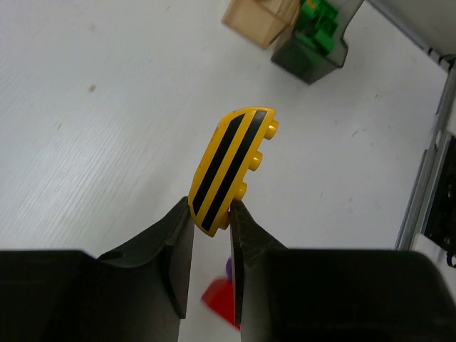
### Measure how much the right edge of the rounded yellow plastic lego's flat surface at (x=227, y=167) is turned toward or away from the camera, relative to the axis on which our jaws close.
1 degree away

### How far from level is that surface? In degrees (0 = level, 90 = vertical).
26 degrees

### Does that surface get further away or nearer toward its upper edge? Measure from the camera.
nearer

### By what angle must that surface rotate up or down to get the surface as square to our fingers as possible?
turn it 39 degrees down

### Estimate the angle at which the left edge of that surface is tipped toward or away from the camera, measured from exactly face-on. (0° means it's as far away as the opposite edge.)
1 degree toward

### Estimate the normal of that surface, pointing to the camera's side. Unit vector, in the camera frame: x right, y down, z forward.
(0.02, 0.19, -0.98)

